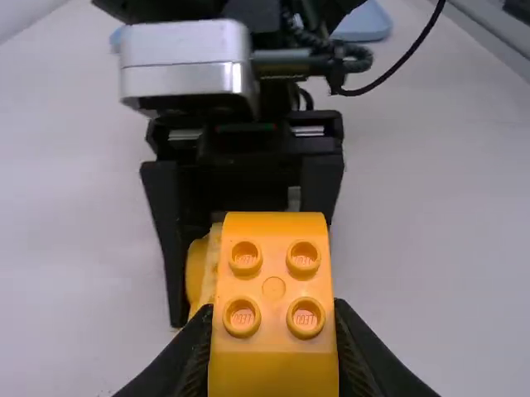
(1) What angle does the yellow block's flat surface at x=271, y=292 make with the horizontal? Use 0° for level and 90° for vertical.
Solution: 11 degrees
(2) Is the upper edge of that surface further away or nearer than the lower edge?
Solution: further away
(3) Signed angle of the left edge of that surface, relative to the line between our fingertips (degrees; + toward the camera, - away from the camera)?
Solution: 1
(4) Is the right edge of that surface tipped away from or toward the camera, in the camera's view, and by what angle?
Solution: 0 degrees
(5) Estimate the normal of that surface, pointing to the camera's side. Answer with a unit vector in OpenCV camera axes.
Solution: [-0.01, -0.56, -0.83]
